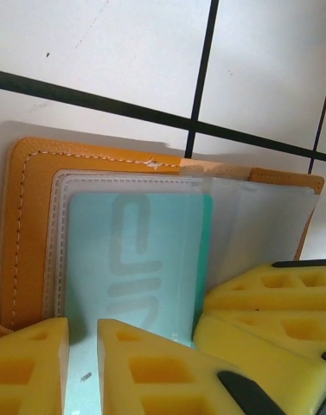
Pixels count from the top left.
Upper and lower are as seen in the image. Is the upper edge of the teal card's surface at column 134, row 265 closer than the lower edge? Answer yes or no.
Yes.
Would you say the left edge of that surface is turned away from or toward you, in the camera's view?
Toward.
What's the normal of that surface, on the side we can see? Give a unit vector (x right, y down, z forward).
[0.69, 0.13, -0.71]
